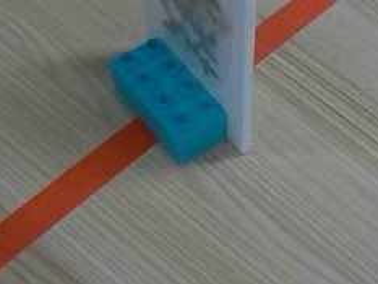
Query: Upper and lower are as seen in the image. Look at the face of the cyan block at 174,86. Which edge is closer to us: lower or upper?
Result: the lower edge
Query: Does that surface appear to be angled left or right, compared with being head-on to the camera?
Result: left
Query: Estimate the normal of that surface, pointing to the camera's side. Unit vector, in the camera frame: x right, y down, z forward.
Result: [-0.10, -0.55, -0.83]
